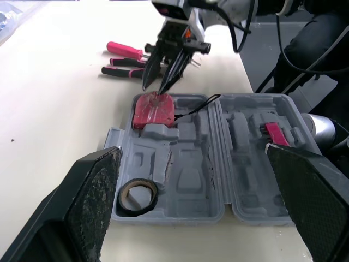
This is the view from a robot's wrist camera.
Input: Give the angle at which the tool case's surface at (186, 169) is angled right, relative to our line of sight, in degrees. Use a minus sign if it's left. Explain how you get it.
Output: Normal (right, down, forward): x=0.03, y=-0.69, z=-0.73
Result: 5
